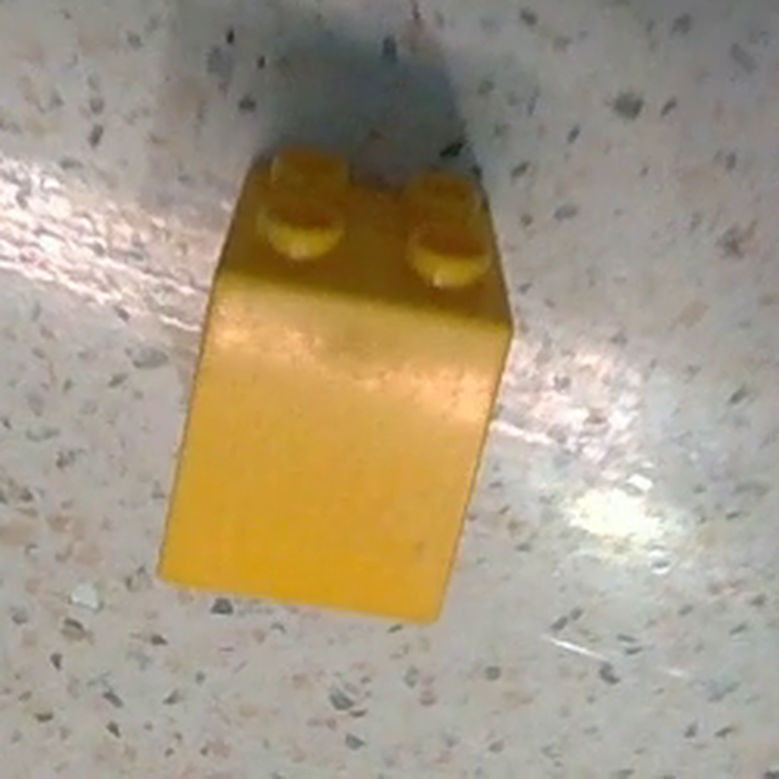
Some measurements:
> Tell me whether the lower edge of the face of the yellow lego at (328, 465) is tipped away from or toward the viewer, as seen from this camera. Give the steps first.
Normal (right, down, forward): x=0.02, y=0.52, z=-0.85
Result: Away.
